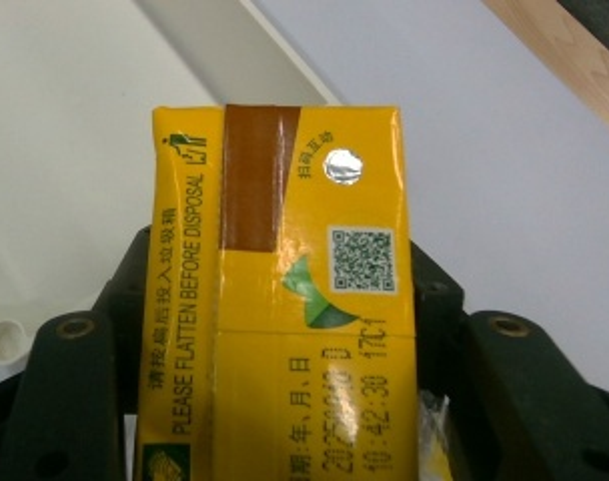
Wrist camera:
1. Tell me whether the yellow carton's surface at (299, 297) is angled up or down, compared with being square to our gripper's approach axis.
up
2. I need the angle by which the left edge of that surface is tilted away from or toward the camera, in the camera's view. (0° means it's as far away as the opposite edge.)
6 degrees toward the camera
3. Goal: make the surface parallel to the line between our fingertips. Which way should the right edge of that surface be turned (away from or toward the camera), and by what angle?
turn it 2 degrees away from the camera
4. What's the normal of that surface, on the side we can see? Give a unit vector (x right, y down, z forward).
[0.11, -0.22, -0.97]
